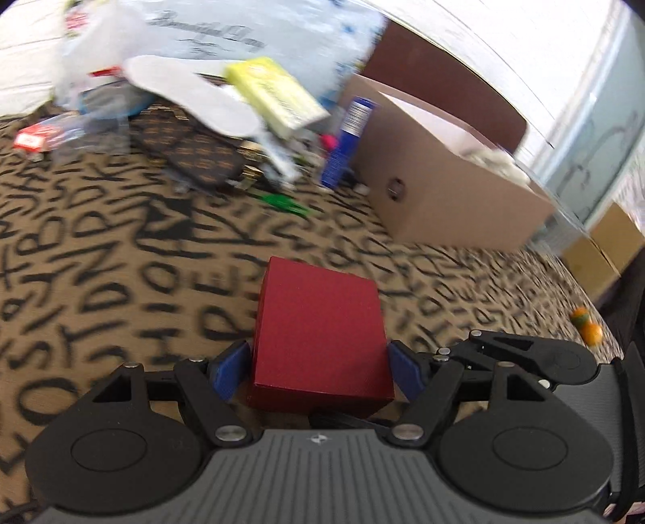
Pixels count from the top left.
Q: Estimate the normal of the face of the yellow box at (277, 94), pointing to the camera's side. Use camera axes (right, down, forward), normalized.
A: (0.45, -0.29, -0.85)
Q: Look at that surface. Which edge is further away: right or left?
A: the right edge
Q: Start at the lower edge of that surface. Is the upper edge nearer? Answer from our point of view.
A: no
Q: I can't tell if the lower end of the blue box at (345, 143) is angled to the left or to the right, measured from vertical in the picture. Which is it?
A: to the left
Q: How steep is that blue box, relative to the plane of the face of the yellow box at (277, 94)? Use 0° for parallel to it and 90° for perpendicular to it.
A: 59 degrees
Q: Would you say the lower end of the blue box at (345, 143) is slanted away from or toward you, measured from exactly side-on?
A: away from me
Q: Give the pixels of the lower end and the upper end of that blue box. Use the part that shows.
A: (325, 189) and (366, 98)
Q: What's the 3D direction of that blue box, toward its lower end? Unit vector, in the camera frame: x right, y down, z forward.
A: (-0.36, 0.74, 0.58)
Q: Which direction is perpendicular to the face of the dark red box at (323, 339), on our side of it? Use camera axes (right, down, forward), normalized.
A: (0.34, -0.62, -0.71)
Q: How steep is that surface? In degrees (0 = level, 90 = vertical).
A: 6 degrees
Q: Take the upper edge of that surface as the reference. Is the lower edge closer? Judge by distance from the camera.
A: yes
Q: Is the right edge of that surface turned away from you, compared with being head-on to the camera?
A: yes
